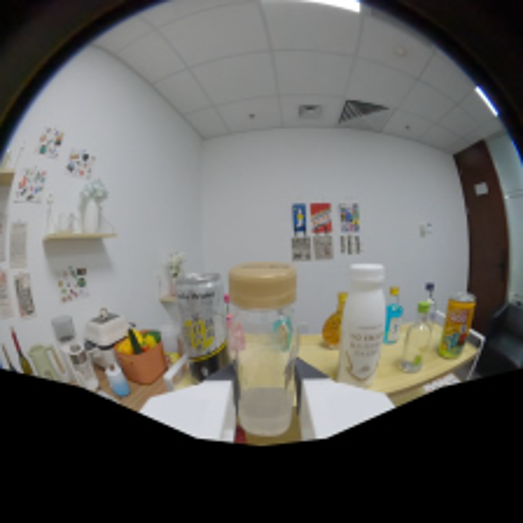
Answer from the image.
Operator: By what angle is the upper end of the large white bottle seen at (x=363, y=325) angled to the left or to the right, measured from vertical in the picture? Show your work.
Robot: Ends: upper (x=368, y=264); lower (x=352, y=385)
Result: to the right by 8°
